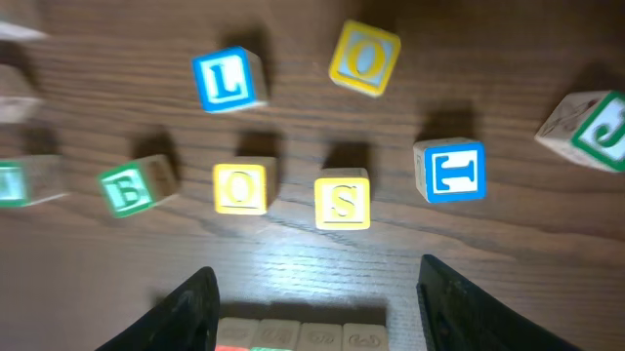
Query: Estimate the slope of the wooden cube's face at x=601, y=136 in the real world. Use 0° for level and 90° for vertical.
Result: 0 deg
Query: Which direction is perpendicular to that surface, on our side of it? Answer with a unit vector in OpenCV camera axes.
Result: [-0.12, 0.20, -0.97]
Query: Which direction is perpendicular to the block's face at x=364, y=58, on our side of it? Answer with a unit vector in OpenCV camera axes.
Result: [-0.13, 0.19, -0.97]
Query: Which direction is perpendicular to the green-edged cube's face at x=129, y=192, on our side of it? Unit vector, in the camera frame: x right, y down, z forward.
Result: [-0.12, 0.22, -0.97]
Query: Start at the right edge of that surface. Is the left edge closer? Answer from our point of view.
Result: no
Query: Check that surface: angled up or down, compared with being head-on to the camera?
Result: down
